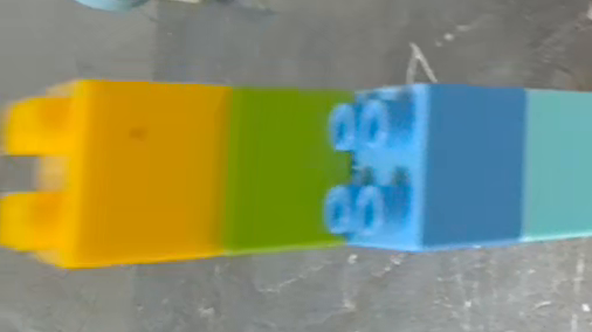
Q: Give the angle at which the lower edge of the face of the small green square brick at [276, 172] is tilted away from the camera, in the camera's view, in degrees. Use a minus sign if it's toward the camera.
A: 0
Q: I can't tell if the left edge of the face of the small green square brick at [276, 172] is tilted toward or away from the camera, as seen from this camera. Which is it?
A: toward the camera
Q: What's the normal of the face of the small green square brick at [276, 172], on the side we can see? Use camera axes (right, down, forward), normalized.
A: x=0.22, y=-0.01, z=-0.98
